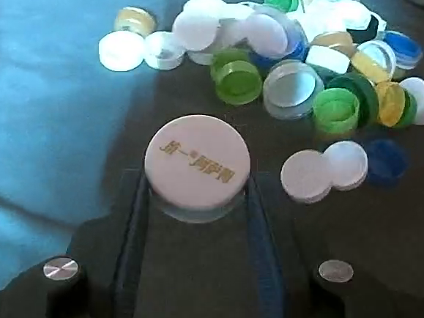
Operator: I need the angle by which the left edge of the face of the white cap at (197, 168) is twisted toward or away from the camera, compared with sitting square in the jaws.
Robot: 1° away
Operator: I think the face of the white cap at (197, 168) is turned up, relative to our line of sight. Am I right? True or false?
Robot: true
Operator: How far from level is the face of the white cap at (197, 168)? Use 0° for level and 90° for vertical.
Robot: 10°
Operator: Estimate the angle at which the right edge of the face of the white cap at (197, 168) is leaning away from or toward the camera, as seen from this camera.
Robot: 0°
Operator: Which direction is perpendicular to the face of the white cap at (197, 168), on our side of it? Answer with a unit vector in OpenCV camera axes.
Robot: [0.03, -0.43, -0.90]
